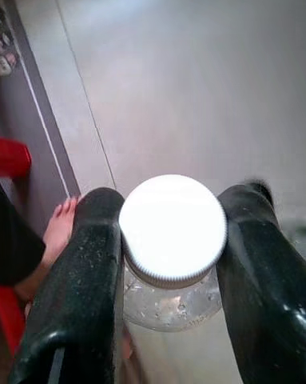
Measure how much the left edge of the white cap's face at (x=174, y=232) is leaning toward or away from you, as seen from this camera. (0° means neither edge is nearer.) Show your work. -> Normal (right, down, forward): x=0.01, y=-0.40, z=-0.92
Result: toward me by 4°
